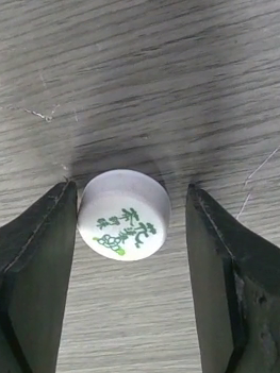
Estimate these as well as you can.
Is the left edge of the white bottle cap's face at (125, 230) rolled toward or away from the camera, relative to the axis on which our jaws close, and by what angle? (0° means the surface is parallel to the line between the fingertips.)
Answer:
away by 8°
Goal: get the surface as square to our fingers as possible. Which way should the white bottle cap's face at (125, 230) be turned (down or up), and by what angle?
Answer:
turn it down by 21°
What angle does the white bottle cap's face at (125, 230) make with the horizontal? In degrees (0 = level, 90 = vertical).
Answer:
1°
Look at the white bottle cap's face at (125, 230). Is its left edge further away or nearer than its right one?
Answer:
further away
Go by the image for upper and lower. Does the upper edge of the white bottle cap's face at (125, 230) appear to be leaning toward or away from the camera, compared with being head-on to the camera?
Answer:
toward
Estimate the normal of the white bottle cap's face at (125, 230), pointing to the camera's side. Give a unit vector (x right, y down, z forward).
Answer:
x=-0.14, y=0.57, z=-0.81
